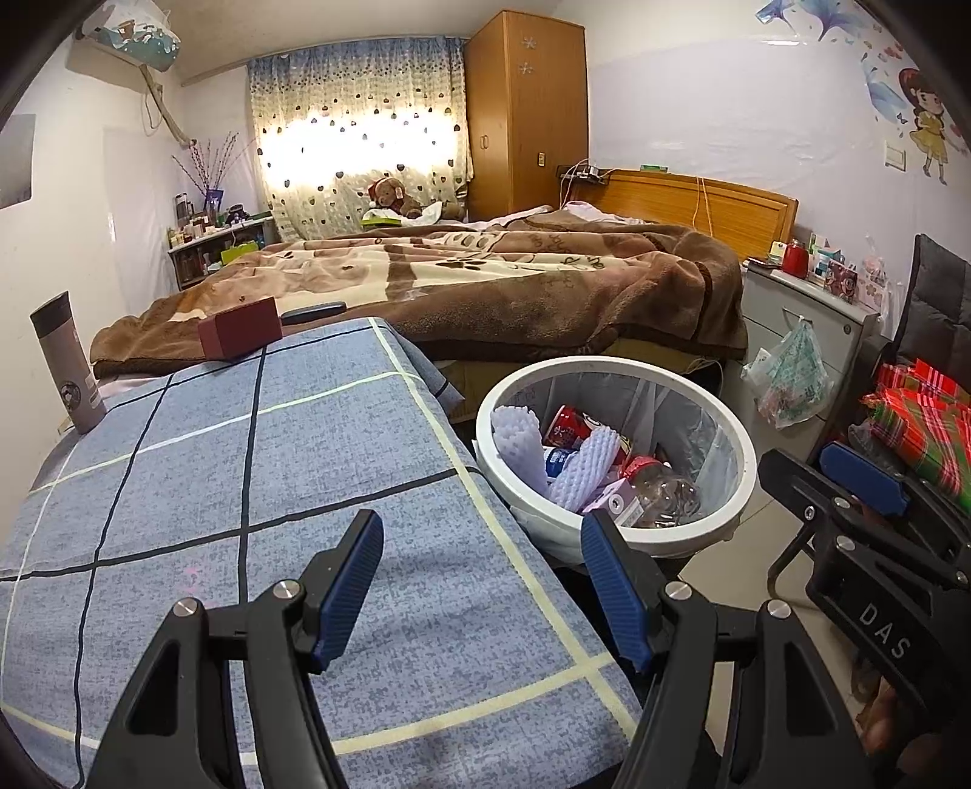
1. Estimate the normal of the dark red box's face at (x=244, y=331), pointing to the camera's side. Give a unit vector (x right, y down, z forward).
(0.86, 0.10, -0.50)
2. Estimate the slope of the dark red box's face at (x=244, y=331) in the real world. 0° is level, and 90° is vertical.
81°
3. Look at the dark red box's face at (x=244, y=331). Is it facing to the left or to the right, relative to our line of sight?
right
